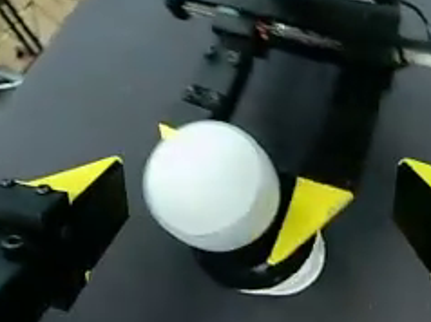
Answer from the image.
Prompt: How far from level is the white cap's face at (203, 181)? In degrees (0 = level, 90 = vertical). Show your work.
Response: Normal (right, down, forward): (-0.24, -0.31, -0.92)
Up: (-0.31, -0.42, -0.86)
Result: 8 degrees.

